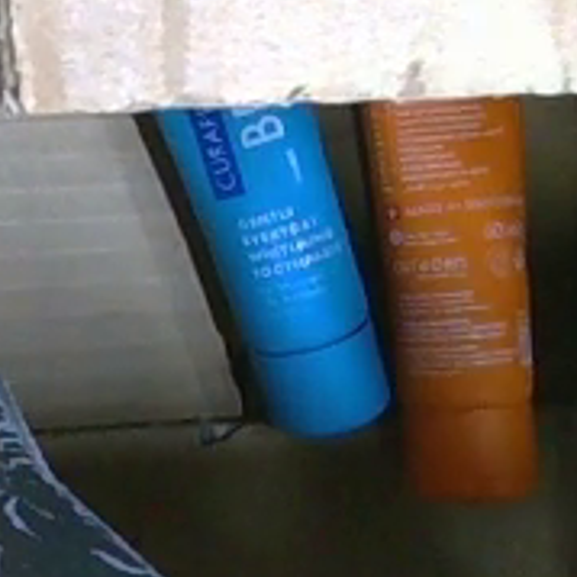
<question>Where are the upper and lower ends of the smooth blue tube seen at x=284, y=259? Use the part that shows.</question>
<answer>x=225, y=90 and x=343, y=432</answer>
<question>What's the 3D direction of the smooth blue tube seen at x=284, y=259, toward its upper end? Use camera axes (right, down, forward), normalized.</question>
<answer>(-0.30, -0.91, -0.27)</answer>
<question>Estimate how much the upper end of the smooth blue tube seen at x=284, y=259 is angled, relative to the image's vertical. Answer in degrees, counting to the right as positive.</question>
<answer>-19</answer>
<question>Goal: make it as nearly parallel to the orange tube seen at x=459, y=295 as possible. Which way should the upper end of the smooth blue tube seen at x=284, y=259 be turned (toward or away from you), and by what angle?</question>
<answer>turn it 7 degrees away from me</answer>
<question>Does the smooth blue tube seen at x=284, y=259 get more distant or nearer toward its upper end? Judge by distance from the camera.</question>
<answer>nearer</answer>
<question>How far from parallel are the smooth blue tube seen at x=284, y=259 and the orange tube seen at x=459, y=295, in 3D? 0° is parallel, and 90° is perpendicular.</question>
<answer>16 degrees</answer>
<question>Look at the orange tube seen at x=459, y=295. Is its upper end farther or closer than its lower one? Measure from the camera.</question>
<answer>closer</answer>
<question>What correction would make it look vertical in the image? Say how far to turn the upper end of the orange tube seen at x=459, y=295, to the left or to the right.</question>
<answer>turn it 3 degrees right</answer>
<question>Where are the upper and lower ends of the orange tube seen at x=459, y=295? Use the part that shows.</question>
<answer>x=449, y=97 and x=468, y=498</answer>
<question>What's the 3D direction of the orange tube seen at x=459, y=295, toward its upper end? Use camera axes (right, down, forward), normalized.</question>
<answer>(-0.05, -0.99, -0.16)</answer>
